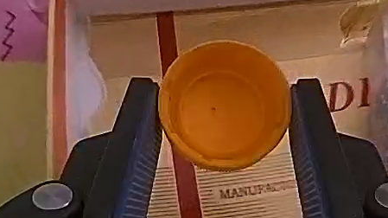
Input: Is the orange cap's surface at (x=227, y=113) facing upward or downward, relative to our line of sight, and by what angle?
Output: up by 12 degrees
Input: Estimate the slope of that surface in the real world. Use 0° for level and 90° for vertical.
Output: 11 degrees
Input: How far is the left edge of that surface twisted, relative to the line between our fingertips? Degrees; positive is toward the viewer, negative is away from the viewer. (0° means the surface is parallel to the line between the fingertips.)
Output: 7
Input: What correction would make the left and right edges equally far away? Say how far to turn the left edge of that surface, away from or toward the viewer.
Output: turn it away from the viewer by 8 degrees
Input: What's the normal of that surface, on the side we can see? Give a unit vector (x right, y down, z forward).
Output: (0.08, -0.22, -0.97)
